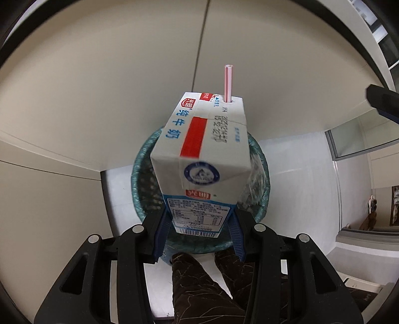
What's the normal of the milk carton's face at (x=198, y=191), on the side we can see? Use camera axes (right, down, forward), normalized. (-0.12, 0.74, -0.67)
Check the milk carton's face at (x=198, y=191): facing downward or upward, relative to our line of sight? Downward
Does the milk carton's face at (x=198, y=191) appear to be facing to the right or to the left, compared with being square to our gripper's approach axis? To the left
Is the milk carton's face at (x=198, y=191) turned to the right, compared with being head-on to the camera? No
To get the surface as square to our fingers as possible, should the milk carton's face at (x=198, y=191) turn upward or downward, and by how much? Turn it 33 deg upward
